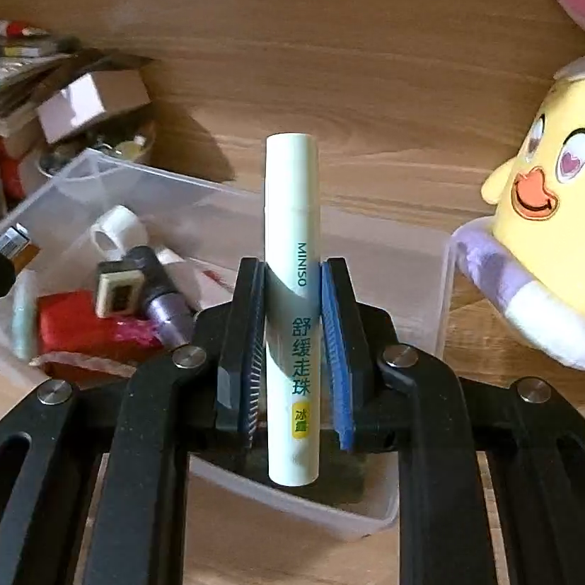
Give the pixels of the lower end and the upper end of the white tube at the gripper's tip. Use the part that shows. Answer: <295, 486> and <291, 133>
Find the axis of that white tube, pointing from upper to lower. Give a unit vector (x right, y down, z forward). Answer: [0.01, 1.00, 0.03]
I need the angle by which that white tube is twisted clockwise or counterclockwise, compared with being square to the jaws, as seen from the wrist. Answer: counterclockwise by 1 degree
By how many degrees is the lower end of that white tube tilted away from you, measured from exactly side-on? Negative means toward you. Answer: 5
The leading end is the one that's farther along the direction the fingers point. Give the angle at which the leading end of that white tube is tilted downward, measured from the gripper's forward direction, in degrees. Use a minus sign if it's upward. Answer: -60
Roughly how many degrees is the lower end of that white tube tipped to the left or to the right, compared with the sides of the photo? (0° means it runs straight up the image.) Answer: to the right by 1 degree
